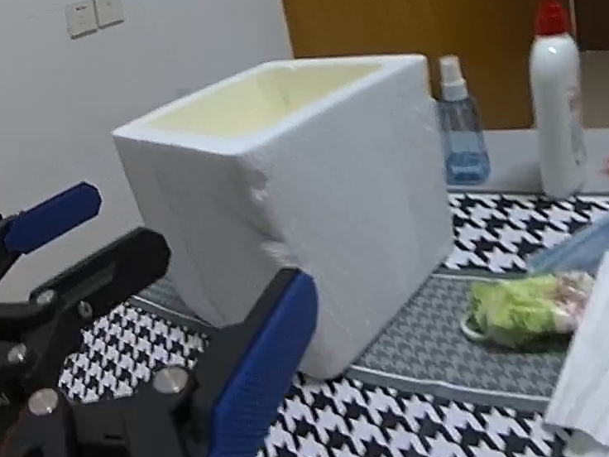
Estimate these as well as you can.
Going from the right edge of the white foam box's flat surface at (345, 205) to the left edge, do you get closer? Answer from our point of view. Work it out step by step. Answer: Normal (right, down, forward): [0.69, 0.16, -0.71]
Result: yes
